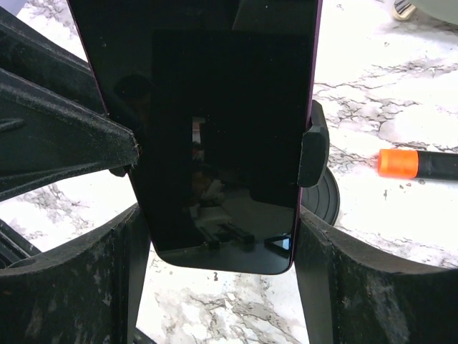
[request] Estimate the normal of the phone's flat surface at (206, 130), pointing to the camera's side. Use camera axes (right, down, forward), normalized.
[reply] x=-0.13, y=0.57, z=-0.81
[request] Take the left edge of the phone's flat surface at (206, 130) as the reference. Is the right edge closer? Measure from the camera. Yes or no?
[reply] Yes
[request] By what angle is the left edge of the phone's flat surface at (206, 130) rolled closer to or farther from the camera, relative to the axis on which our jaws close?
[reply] 7 degrees farther
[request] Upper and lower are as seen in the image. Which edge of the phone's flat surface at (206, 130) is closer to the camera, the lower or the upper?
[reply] Upper
